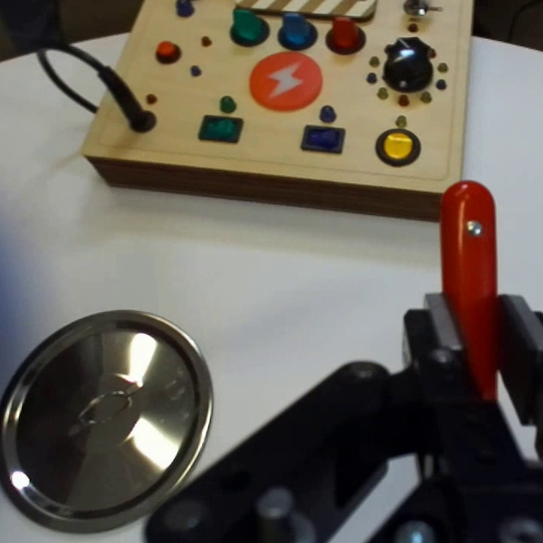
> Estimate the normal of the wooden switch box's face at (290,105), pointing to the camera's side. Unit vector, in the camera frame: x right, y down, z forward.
x=-0.17, y=-0.40, z=-0.90
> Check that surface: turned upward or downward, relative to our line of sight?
up
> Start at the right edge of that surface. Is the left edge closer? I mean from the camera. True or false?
false
